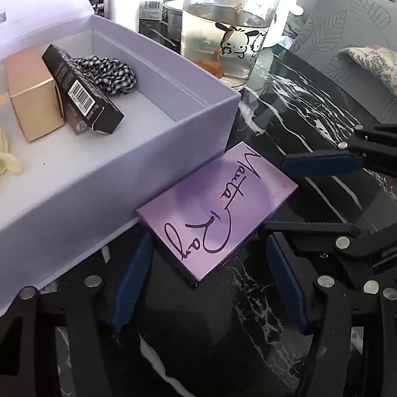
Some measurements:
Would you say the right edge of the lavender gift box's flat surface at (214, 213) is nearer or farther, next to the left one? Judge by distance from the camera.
farther
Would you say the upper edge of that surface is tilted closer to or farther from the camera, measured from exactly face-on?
farther
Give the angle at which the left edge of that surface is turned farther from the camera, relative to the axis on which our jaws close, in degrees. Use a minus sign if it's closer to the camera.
-8
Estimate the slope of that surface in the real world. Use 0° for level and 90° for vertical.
1°
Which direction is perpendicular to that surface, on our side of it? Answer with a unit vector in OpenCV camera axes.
x=0.13, y=-0.49, z=-0.86
